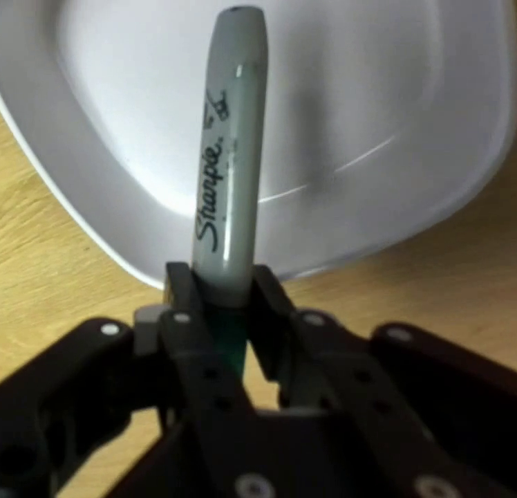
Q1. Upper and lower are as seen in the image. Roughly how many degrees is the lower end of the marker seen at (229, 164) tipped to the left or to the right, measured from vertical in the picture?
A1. left by 4 degrees

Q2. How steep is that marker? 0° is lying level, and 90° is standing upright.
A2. 30 degrees

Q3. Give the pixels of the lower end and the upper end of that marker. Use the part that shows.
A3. (219, 307) and (241, 6)

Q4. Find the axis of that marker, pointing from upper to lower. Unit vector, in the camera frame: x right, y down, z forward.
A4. (-0.08, 0.99, 0.10)

